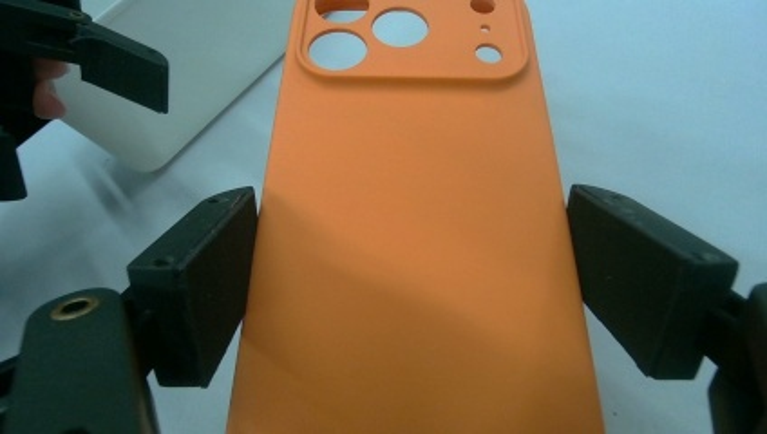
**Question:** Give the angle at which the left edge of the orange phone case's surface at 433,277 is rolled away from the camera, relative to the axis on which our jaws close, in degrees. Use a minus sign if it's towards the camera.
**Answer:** 3

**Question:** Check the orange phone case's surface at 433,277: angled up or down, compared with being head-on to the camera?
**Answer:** up

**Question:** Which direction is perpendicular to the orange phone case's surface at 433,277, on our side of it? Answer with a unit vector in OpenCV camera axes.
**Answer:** x=-0.05, y=-0.32, z=-0.95

